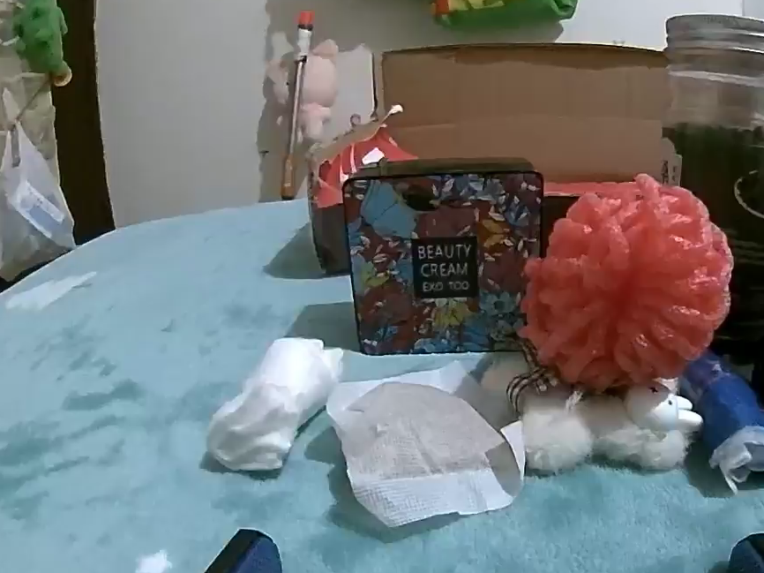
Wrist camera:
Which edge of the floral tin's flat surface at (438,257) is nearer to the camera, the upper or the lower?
The upper edge

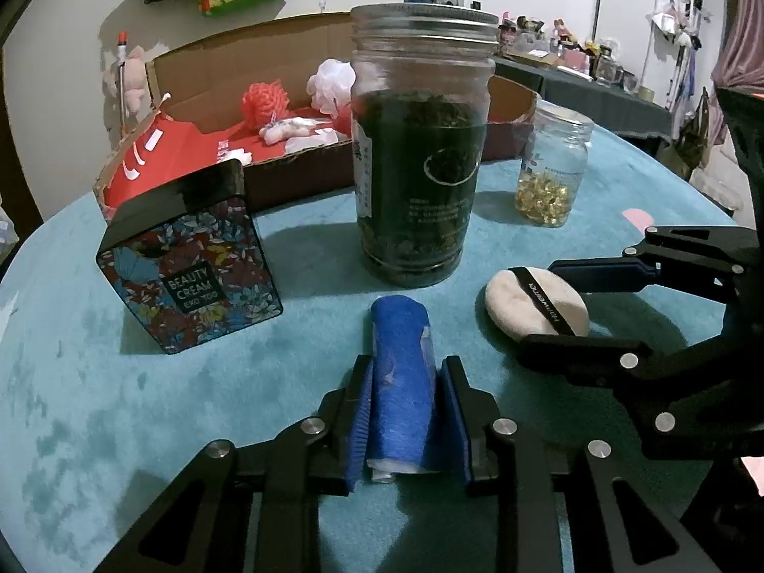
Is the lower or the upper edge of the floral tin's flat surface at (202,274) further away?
The lower edge

